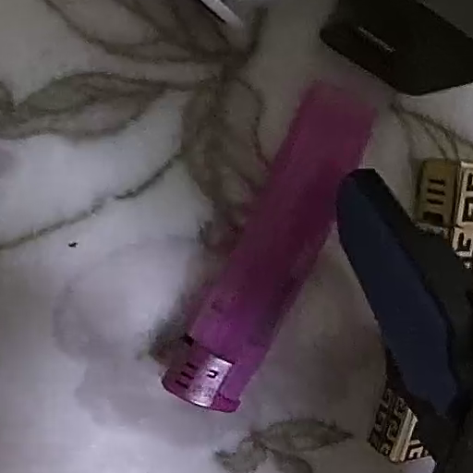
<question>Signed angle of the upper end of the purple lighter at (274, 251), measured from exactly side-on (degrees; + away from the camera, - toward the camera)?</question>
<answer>-3</answer>
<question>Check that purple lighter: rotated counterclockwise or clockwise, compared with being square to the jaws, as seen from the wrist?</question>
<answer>Clockwise.</answer>
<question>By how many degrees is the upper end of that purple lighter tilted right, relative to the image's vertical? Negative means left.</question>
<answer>26</answer>
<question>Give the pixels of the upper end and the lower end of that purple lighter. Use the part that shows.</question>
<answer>(344, 91) and (193, 404)</answer>
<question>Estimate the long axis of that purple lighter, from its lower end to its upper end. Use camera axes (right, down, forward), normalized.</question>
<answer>(0.42, -0.90, -0.05)</answer>
